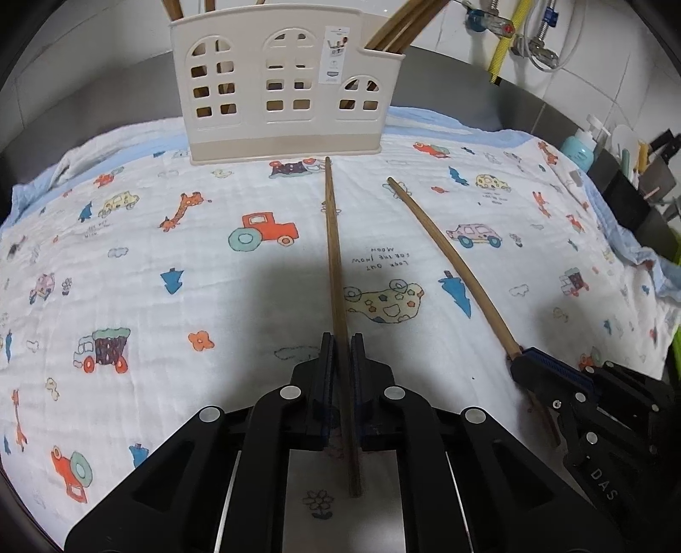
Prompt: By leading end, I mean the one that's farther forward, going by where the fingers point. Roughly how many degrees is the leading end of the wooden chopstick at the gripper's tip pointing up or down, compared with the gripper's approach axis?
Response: Up by 41 deg.

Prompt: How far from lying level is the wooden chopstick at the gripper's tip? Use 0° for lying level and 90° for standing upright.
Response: 1 deg.

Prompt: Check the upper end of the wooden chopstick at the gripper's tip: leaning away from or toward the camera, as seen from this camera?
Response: Away.

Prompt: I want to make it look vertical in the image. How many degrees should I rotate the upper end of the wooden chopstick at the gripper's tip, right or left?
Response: Turn it right by 5 deg.

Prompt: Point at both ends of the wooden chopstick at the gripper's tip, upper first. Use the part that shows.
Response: 326,157 and 355,497

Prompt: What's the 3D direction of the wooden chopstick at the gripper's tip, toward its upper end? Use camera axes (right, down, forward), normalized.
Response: [-0.08, -0.84, 0.54]

